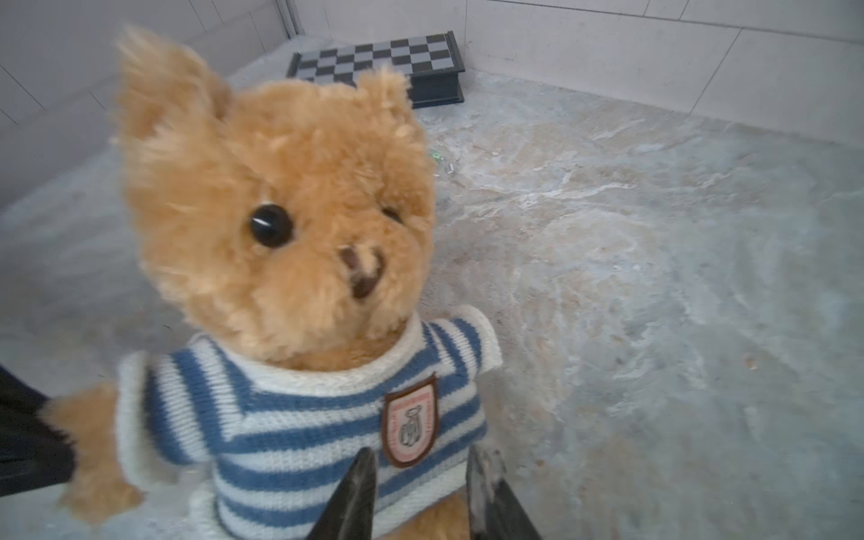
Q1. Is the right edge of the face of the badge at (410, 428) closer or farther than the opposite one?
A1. Farther

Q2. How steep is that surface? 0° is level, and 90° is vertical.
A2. 46 degrees

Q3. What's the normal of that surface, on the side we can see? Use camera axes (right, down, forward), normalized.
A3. x=0.49, y=-0.04, z=-0.87

